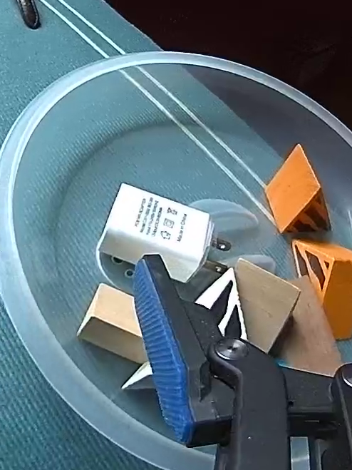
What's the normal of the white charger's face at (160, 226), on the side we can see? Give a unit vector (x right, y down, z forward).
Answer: (0.33, -0.53, -0.78)
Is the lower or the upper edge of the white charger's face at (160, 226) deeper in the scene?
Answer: the upper edge
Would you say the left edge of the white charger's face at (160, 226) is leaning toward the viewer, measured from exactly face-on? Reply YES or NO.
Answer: YES
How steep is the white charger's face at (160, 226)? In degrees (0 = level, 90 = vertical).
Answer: 2 degrees
